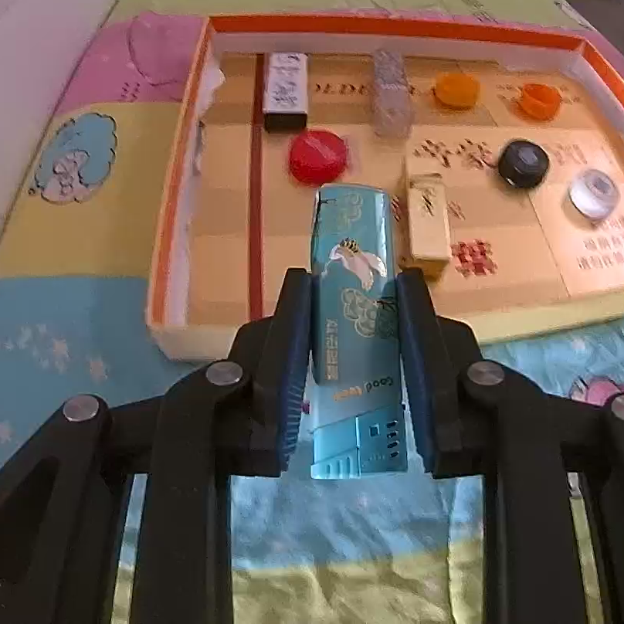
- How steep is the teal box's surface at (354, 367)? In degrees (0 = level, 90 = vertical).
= 11 deg
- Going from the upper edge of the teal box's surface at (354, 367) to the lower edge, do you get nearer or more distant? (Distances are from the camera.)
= nearer
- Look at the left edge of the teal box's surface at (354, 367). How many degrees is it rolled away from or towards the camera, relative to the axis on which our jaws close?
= towards by 3 deg
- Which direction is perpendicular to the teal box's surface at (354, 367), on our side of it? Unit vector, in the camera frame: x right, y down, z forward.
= [-0.02, -0.30, -0.95]
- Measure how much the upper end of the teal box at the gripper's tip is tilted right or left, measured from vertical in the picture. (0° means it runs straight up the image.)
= left by 3 deg
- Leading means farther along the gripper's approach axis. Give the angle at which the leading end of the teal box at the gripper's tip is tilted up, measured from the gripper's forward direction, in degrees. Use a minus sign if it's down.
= 38
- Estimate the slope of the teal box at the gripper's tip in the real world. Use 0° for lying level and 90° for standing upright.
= 9 deg
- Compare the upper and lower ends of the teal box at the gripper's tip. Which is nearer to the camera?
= lower
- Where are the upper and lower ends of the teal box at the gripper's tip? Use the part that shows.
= (349, 184) and (363, 478)
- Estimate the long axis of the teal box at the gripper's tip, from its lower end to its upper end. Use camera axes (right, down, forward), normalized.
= [0.00, -0.95, 0.32]
